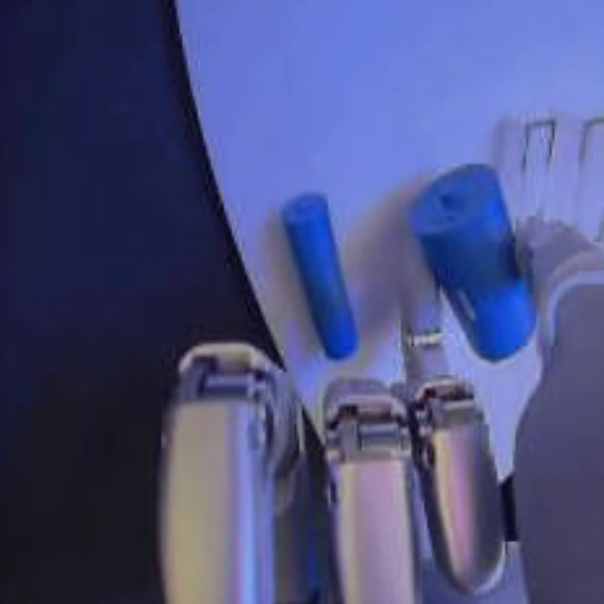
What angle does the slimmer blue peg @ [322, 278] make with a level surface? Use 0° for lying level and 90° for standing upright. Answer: 1 deg
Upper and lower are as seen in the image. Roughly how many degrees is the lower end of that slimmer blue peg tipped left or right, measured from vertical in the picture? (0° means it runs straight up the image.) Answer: right by 16 deg
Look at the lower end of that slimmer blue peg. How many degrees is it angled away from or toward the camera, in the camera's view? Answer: away from the camera by 33 deg
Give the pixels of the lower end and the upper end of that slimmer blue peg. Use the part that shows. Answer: [346, 359] and [300, 194]
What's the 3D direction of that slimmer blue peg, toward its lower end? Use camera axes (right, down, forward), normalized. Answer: [0.33, 0.77, 0.54]
